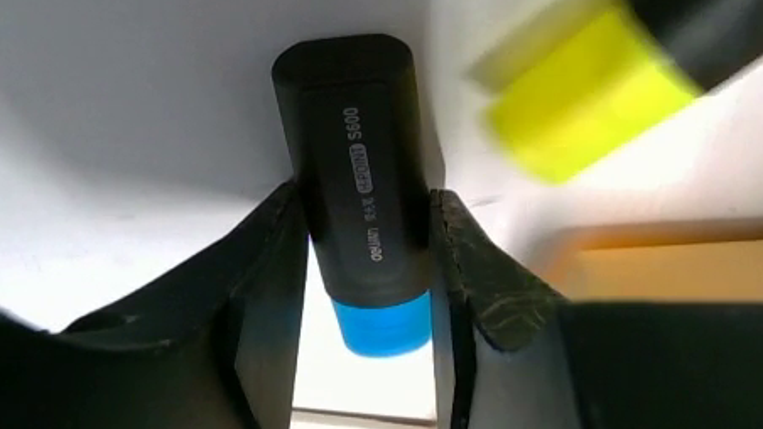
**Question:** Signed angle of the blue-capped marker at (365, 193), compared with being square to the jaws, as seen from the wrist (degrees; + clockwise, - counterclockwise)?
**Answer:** -3

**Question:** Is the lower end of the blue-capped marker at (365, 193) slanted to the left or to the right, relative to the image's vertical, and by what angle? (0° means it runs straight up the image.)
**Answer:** right by 7 degrees

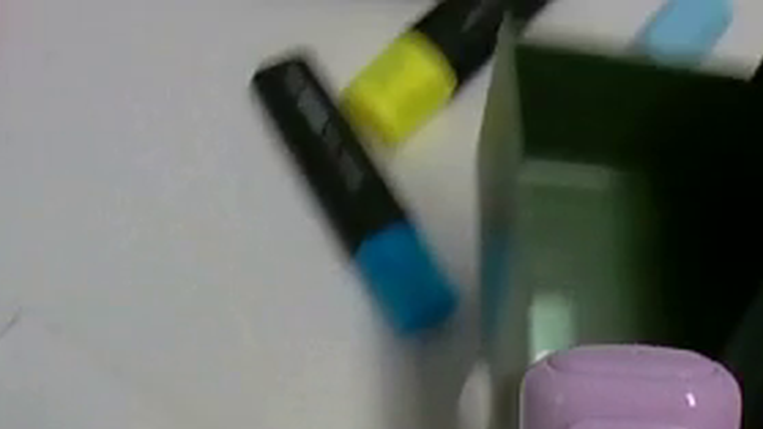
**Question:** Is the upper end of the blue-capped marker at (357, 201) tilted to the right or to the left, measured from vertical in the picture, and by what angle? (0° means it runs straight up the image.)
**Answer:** left by 32 degrees

